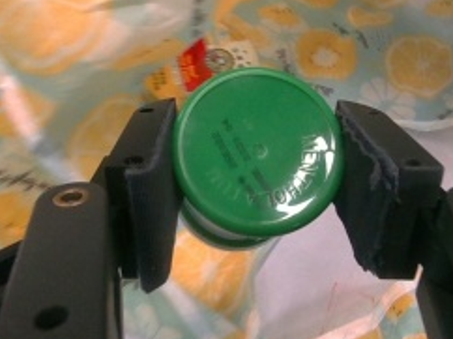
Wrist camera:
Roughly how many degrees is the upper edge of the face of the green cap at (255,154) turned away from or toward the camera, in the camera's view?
away by 20 degrees
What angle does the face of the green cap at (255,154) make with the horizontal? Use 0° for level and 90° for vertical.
6 degrees
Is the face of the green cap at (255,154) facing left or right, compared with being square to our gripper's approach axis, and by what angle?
right by 5 degrees
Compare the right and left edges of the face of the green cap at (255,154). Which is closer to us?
left
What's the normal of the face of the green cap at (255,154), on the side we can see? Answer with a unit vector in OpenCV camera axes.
x=0.07, y=-0.30, z=-0.95
